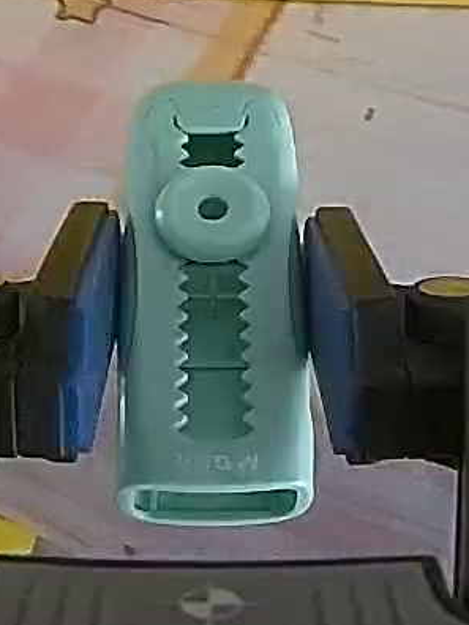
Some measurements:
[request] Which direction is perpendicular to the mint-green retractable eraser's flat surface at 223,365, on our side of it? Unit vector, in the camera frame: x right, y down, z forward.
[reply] [-0.03, -0.12, -0.99]
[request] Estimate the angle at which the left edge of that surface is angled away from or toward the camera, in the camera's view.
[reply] away by 2 deg
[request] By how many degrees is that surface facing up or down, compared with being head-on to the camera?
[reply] up by 4 deg
